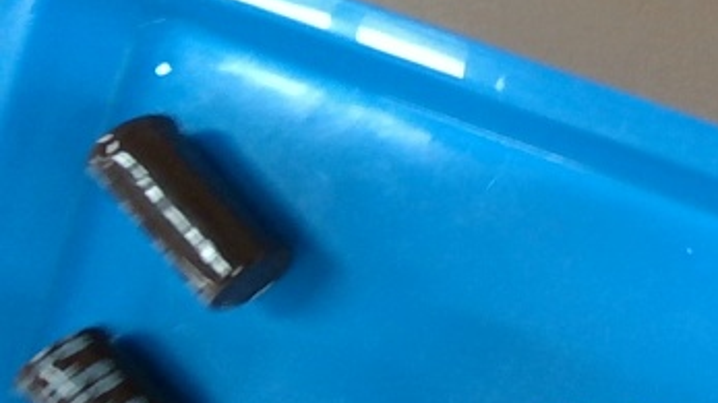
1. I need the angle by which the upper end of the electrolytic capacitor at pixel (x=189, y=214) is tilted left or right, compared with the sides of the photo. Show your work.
Ends: upper (x=116, y=128); lower (x=256, y=294)
Result: left by 40 degrees
